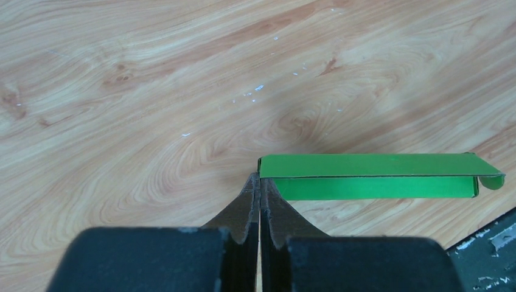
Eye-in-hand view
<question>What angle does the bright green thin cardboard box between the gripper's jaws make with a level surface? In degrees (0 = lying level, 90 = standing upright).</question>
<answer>5°</answer>
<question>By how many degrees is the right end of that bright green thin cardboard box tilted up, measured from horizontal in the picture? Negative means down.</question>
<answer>-1</answer>
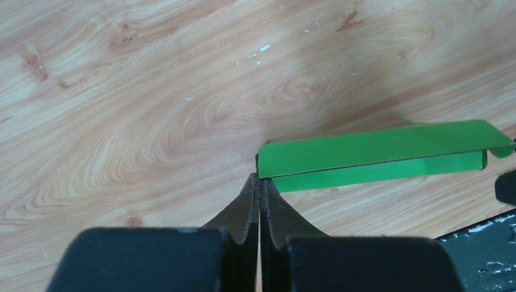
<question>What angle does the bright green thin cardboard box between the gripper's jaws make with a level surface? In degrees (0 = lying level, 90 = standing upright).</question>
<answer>0°</answer>
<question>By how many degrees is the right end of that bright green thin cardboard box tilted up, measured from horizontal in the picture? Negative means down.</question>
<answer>6</answer>
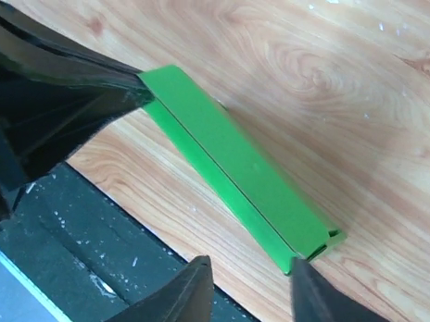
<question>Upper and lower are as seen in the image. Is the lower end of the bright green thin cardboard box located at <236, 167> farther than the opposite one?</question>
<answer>Nope</answer>
